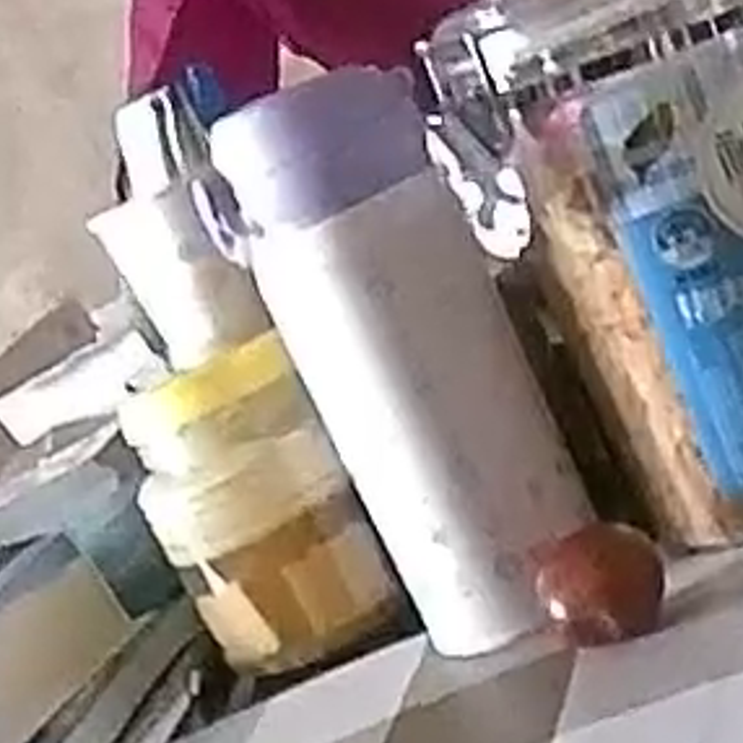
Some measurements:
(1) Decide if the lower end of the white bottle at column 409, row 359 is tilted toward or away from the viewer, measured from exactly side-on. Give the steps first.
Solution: Ends: lower column 533, row 632; upper column 290, row 87
Axis, upper to lower (right, down, forward): [0.42, 0.90, 0.14]
Result: away from the viewer
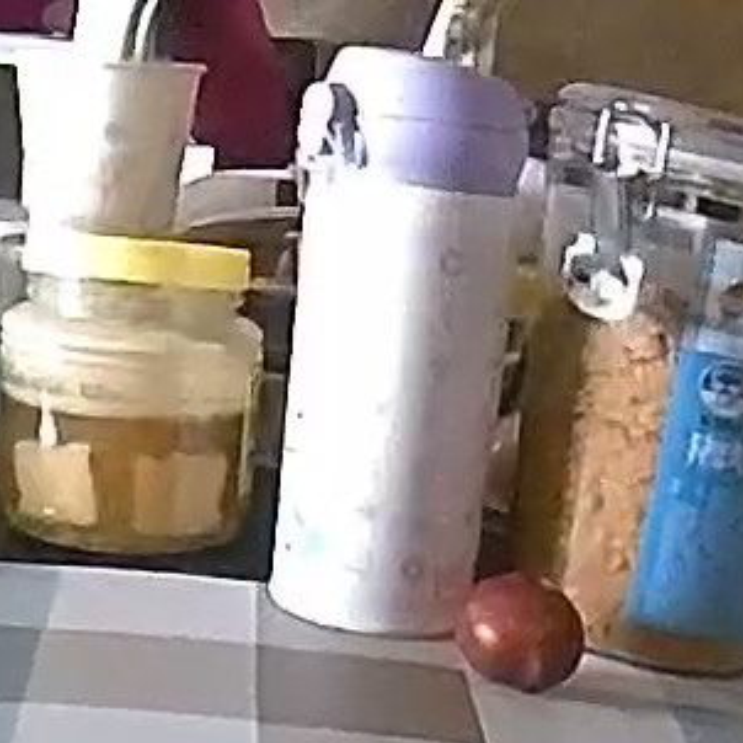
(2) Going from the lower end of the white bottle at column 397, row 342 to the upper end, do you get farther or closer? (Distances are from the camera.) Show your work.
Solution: Ends: upper column 422, row 55; lower column 367, row 634
Axis, lower to upper (right, down, forward): [0.11, -0.98, -0.16]
Result: closer
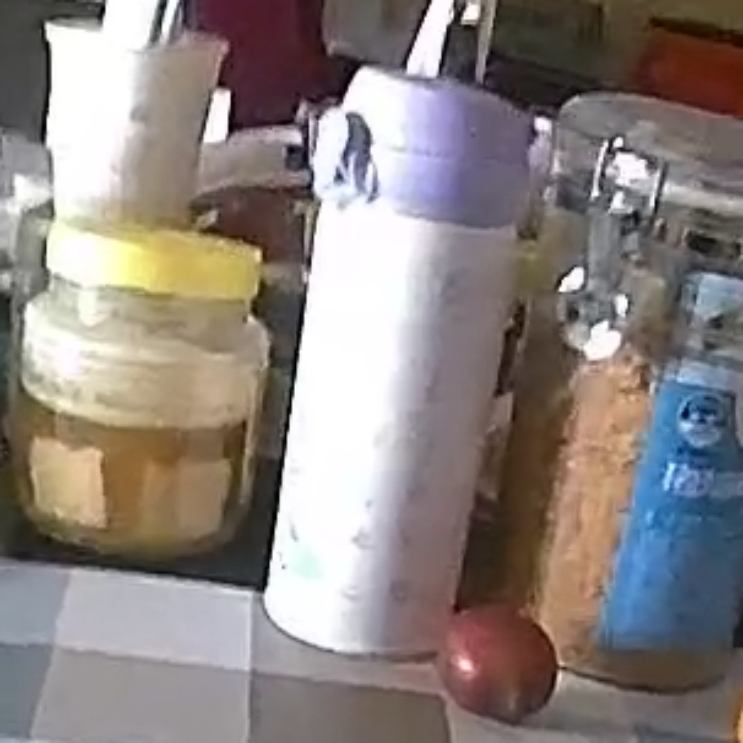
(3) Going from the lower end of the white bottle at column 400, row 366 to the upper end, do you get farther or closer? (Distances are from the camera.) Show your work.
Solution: Ends: upper column 442, row 79; lower column 352, row 655
Axis, lower to upper (right, down, forward): [0.15, -0.95, -0.26]
Result: closer
